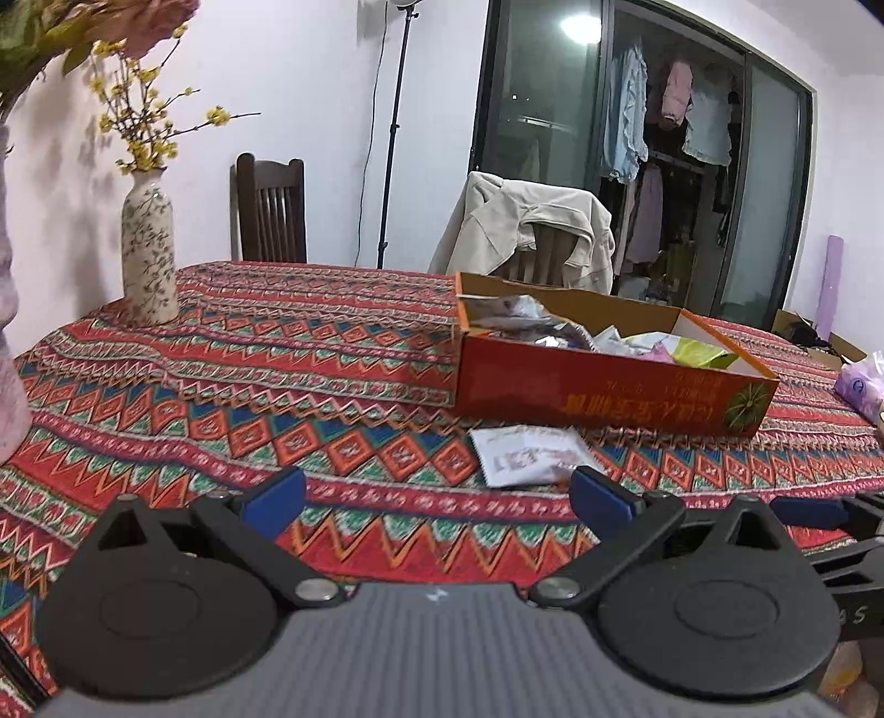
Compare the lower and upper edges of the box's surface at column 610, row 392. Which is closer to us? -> the upper edge
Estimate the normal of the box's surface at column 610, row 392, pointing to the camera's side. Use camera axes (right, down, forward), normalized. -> x=-0.02, y=0.46, z=-0.89
